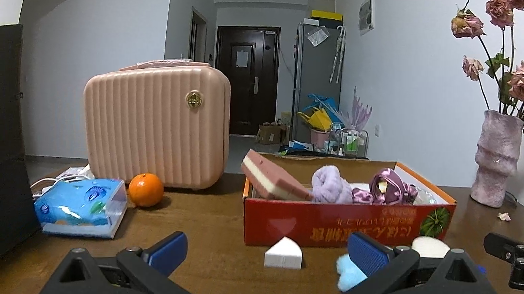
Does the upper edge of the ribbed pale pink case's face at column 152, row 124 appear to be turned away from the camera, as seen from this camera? No
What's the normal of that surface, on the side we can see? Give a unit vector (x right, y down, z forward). [0.00, 0.23, -0.97]
